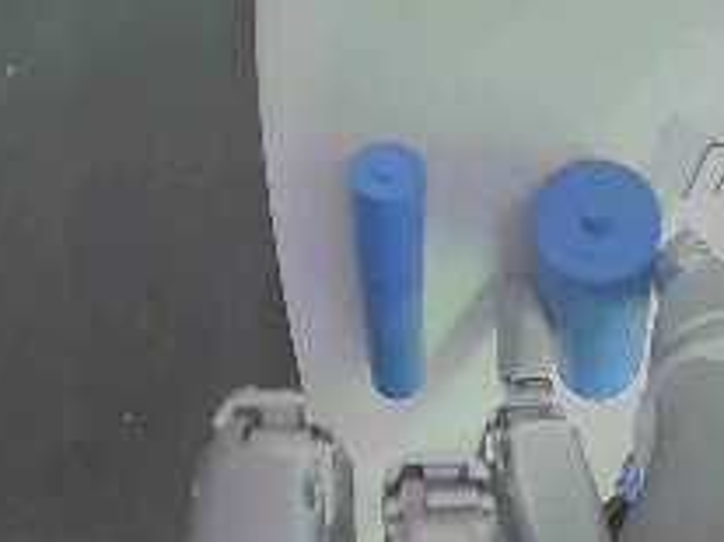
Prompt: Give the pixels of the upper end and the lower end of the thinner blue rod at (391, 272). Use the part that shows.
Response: (385, 144) and (402, 398)

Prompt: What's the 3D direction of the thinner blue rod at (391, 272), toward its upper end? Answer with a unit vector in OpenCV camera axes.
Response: x=-0.11, y=-0.73, z=-0.68

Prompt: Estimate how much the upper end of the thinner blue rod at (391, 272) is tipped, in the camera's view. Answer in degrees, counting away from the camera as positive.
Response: -46

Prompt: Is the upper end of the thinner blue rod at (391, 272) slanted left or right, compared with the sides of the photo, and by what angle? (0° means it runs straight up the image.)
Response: left by 4°

